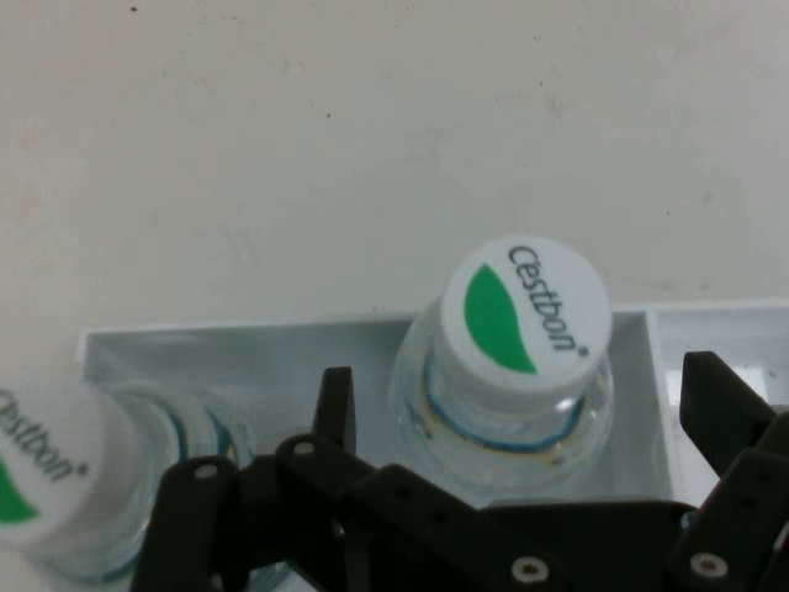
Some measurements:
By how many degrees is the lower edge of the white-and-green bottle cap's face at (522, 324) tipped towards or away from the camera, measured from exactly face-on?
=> Towards by 18°.
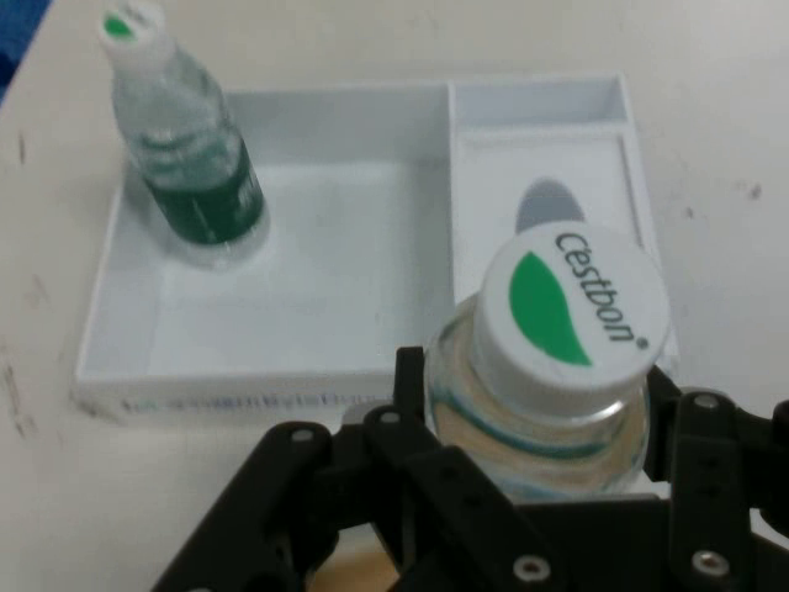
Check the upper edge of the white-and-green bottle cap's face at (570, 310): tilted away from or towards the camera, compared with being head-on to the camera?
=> Away.
